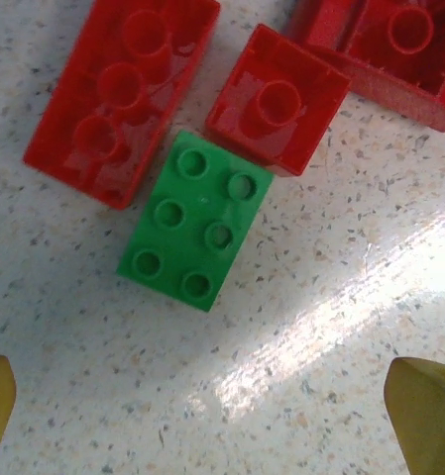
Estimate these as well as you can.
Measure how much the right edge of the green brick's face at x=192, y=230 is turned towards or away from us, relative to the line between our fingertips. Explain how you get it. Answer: Normal (right, down, forward): [0.12, 0.12, -0.98]
Line between the fingertips: [1.00, 0.00, 0.06]
Result: 4° away from us.
